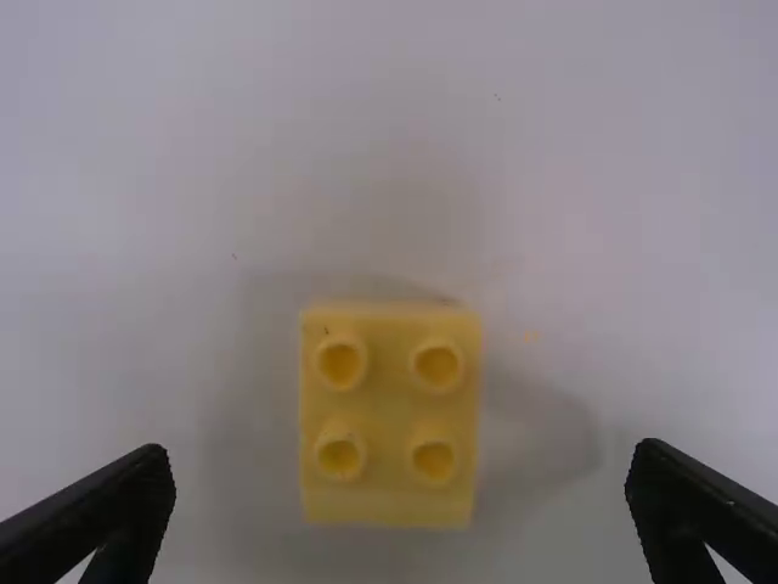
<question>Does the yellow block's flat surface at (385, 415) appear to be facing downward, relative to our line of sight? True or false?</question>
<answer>True.</answer>
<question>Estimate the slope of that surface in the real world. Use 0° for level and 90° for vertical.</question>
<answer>1 deg.</answer>
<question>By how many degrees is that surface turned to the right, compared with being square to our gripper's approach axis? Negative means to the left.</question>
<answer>-2</answer>
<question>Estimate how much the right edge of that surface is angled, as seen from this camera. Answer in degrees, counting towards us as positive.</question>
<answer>3</answer>
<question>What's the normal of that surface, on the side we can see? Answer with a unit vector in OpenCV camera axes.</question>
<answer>(-0.05, 0.11, -0.99)</answer>
